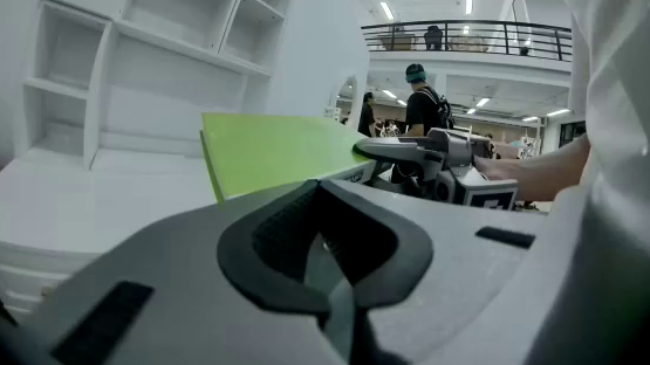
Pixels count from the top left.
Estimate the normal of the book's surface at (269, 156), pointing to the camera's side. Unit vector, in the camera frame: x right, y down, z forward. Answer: (0.22, -0.81, -0.55)
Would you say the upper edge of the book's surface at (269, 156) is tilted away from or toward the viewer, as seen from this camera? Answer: away
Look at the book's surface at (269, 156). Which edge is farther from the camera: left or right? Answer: right
